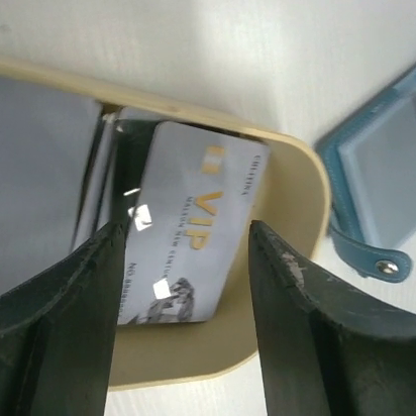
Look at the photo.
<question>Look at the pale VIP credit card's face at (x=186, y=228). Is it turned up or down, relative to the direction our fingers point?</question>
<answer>up</answer>
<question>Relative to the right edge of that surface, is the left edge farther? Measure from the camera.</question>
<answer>nope</answer>
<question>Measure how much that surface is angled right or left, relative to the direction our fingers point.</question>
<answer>right by 31°</answer>
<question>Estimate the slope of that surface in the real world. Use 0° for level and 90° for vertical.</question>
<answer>1°</answer>
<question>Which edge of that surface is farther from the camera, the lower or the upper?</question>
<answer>lower</answer>
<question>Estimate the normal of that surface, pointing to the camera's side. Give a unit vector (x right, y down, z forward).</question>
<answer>(0.50, 0.37, -0.78)</answer>
